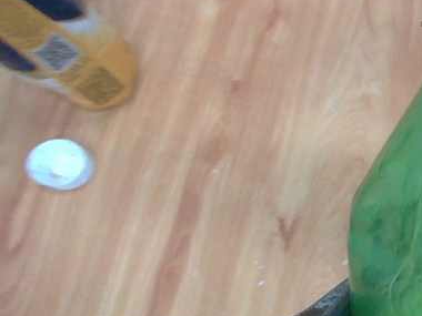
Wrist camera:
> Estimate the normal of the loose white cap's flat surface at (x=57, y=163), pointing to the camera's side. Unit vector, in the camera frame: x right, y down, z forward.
(-0.28, -0.21, -0.94)
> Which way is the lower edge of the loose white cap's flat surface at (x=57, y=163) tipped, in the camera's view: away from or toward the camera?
toward
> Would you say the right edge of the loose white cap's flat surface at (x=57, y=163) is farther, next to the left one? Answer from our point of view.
no
